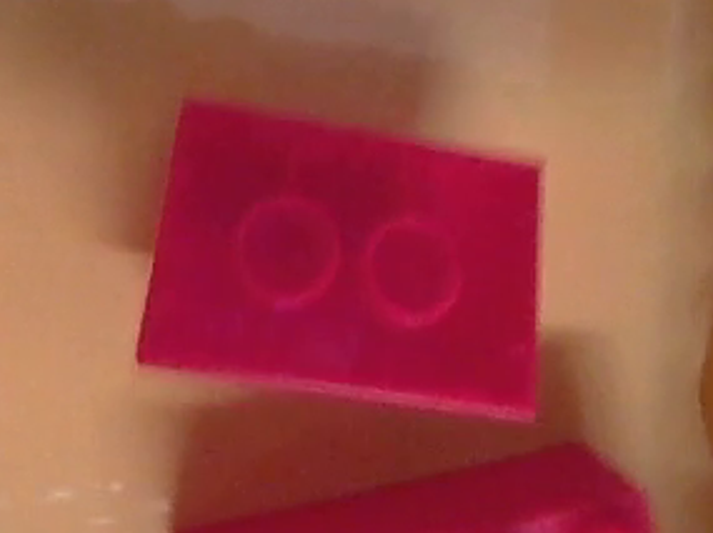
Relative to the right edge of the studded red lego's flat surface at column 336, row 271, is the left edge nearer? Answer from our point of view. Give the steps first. Normal (right, down, forward): [0.20, 0.09, -0.98]
Result: Yes
